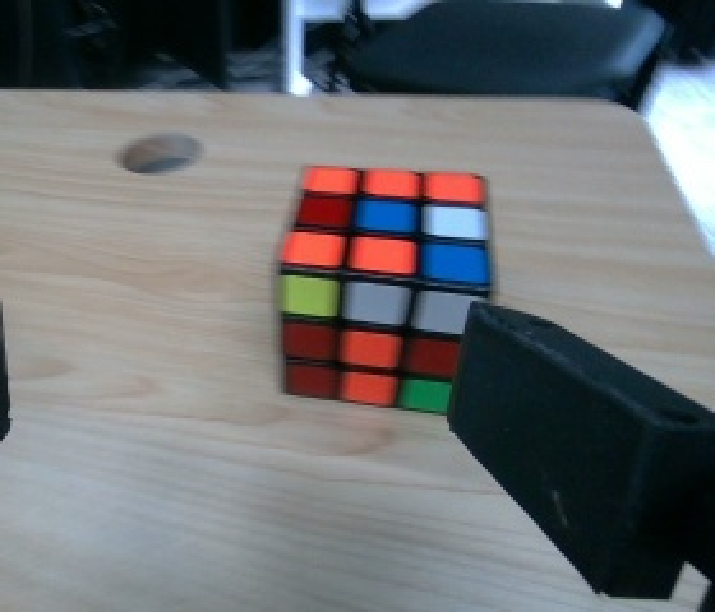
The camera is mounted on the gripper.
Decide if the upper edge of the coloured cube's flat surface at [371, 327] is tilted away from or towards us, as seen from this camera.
Towards.
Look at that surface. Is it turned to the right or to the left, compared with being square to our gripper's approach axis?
Left.
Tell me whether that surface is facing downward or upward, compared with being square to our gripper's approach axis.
Down.
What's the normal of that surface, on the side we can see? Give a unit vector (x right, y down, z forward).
(-0.05, 0.67, -0.74)
